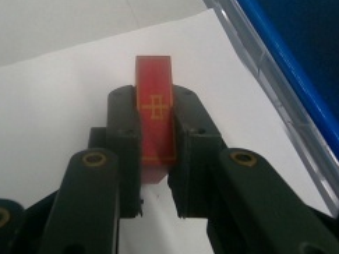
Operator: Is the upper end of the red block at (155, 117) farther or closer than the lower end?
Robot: farther
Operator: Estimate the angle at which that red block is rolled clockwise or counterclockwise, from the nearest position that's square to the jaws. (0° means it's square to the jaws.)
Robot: counterclockwise by 2°
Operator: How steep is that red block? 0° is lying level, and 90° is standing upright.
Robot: 1°
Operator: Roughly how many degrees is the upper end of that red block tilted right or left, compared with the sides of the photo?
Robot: left by 4°
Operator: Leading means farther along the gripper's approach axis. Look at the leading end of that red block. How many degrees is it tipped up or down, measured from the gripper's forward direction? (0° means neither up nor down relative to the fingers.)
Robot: up by 50°
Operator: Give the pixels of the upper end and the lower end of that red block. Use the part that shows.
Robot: (151, 55) and (160, 182)
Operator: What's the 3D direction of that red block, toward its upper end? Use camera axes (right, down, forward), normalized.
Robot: (-0.07, -0.96, 0.27)
